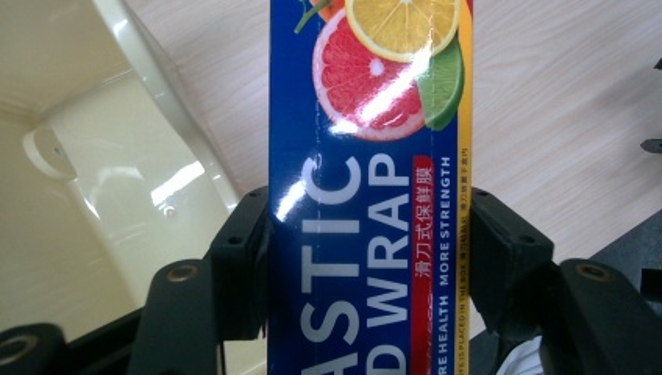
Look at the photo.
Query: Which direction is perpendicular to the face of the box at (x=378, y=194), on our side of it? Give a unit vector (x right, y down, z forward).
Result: x=0.01, y=0.00, z=-1.00
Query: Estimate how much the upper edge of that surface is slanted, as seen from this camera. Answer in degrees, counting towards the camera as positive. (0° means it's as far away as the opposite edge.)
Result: 1
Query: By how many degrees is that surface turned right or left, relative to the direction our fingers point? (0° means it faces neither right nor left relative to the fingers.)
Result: 0°
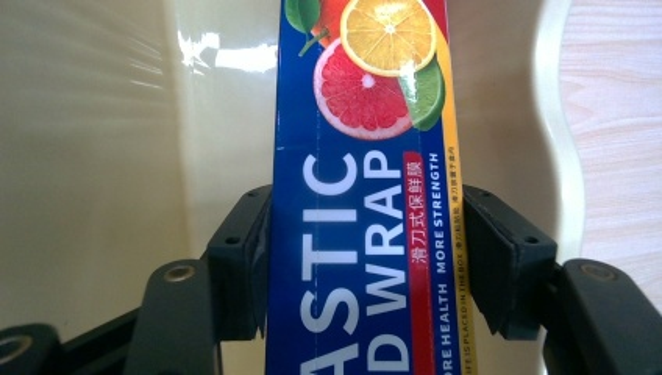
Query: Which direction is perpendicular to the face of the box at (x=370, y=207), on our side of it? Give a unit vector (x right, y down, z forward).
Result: x=-0.01, y=-0.19, z=-0.98
